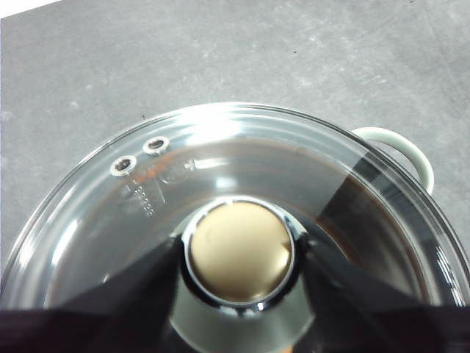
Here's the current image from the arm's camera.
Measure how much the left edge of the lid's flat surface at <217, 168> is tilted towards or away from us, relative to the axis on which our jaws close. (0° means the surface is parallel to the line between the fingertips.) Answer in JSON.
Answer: {"direction": "none", "degrees": 0}
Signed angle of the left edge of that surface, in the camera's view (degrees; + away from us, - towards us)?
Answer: 5
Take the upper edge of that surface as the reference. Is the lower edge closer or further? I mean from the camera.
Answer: closer
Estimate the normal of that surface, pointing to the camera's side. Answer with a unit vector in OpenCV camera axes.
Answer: [-0.02, -0.30, -0.95]
